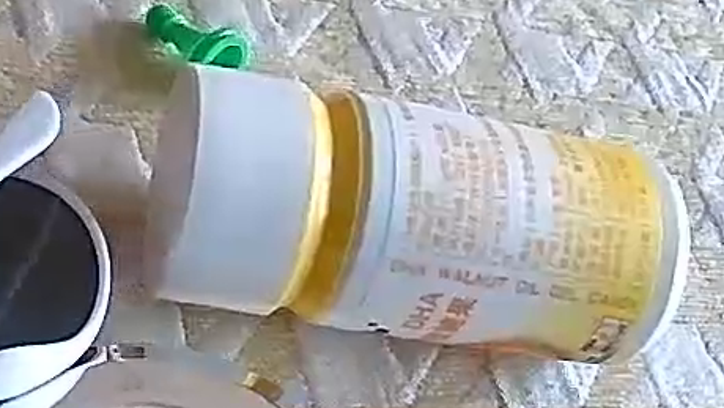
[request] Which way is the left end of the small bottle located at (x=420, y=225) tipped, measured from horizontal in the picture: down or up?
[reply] Up
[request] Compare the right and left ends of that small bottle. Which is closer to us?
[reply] The left end
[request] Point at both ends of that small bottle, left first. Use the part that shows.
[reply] (x=150, y=184) and (x=687, y=268)
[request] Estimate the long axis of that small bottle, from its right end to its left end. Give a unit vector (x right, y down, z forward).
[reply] [-0.94, -0.14, -0.30]
